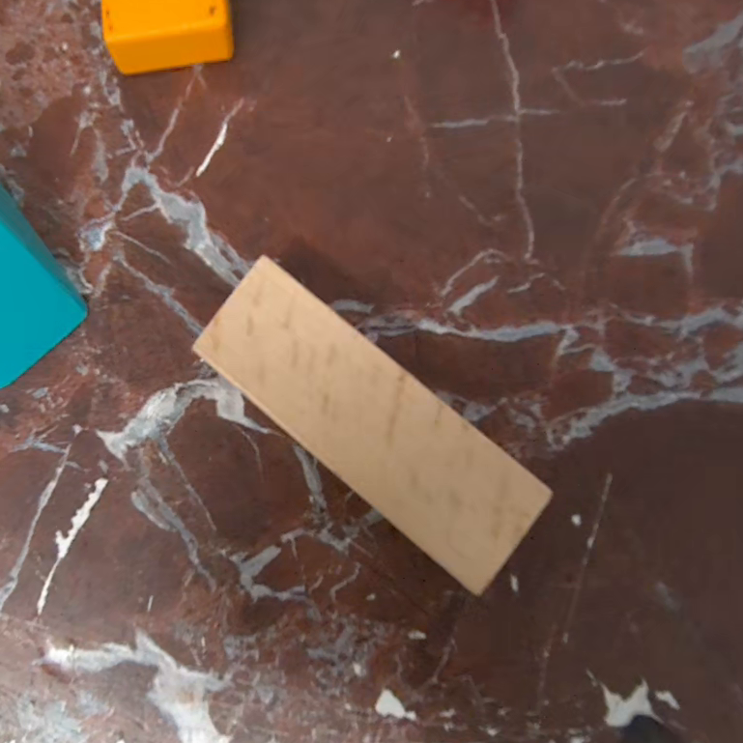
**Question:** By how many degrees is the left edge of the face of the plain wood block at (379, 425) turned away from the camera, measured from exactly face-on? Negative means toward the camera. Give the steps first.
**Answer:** Normal (right, down, forward): (0.01, -0.03, -1.00)
Result: -1

